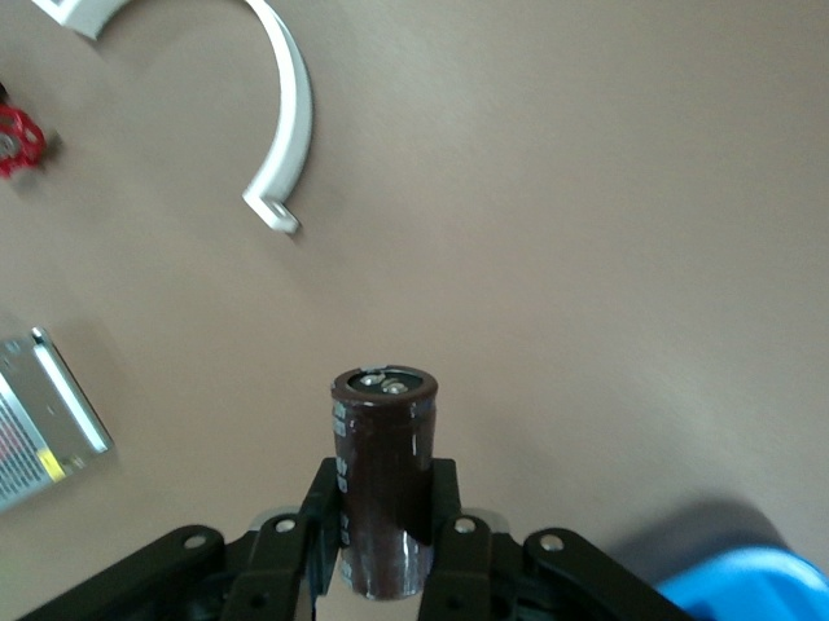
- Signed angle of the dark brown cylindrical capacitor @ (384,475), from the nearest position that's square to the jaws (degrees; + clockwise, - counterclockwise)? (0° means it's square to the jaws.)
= 2
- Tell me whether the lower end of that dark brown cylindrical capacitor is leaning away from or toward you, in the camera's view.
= Away
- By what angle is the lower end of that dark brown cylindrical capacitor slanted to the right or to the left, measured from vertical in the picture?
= 0 deg
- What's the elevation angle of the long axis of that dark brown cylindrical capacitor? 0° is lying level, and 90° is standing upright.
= 4 deg
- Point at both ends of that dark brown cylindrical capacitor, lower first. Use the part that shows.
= (385,599) and (384,366)
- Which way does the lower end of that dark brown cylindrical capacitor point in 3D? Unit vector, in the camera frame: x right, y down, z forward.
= (-0.01, 0.97, 0.23)
